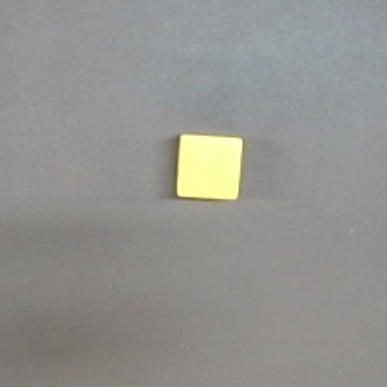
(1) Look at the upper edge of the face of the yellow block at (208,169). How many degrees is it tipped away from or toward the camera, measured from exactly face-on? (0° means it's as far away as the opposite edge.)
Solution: 2 deg toward
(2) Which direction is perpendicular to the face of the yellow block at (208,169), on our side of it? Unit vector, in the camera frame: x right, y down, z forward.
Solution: [-0.01, 0.07, -1.00]
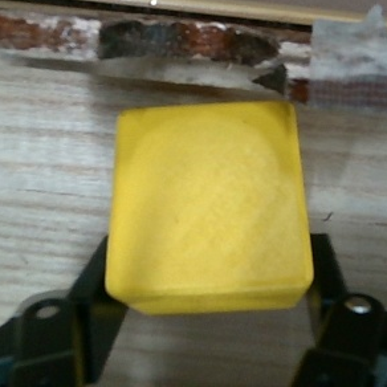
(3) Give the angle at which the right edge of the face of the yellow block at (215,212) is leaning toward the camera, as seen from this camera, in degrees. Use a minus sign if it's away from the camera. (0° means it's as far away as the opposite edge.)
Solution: 6
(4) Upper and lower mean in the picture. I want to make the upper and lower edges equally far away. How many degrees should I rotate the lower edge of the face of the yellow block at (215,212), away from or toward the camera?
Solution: Turn it 1 deg away from the camera
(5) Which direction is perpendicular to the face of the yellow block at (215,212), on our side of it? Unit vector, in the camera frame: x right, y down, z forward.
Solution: [-0.15, -0.06, -0.99]
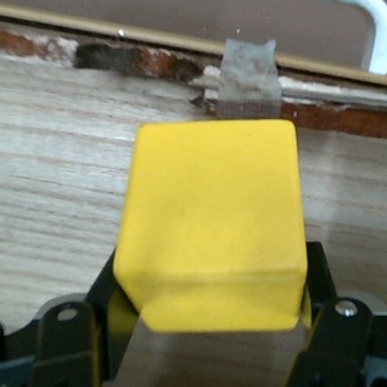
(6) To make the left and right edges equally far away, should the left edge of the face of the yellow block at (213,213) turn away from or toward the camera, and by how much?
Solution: Turn it 7 deg toward the camera
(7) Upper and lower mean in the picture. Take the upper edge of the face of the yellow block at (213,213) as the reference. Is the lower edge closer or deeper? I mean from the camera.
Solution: Closer
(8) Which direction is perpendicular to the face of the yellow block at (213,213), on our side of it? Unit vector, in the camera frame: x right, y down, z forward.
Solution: [-0.16, -0.24, -0.96]
